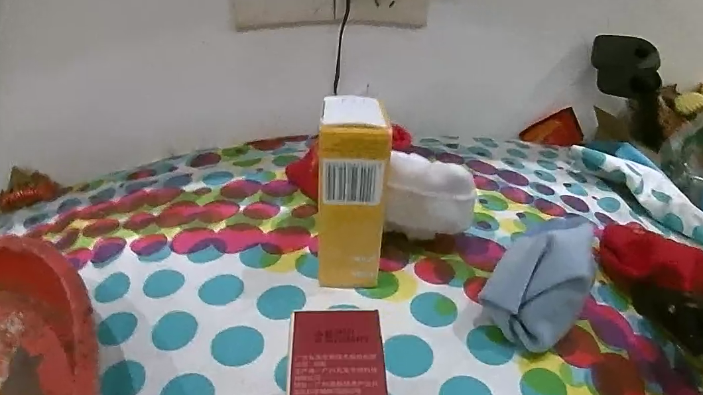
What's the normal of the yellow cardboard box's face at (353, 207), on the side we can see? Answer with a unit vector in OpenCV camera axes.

(0.03, 0.48, -0.87)

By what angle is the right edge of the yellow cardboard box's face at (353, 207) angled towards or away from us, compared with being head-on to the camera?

2° away.

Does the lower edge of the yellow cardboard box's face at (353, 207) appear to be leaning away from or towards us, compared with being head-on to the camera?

Away.

